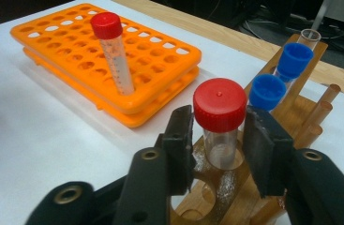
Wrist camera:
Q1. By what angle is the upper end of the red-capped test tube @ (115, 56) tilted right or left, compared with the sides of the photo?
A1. left by 17 degrees

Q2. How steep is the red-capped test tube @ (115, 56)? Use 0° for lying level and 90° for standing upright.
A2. 86 degrees

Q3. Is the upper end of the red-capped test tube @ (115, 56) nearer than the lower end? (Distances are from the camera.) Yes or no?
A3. yes

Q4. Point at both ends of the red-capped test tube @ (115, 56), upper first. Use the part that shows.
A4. (102, 13) and (127, 95)

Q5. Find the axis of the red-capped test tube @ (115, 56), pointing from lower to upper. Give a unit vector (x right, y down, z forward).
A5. (-0.03, -0.61, -0.79)

